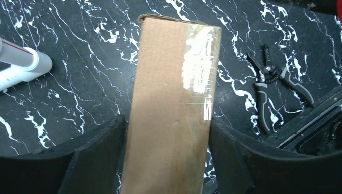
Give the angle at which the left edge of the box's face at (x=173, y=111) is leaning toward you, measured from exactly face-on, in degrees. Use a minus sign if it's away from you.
3
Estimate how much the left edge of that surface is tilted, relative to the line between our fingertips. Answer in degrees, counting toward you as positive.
1
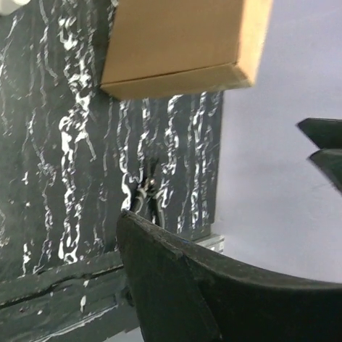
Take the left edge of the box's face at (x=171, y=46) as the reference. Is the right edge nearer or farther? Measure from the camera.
Nearer
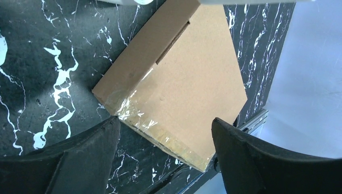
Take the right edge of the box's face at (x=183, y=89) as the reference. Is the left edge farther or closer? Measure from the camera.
Closer
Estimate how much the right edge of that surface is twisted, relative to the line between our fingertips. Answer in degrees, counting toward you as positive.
-42
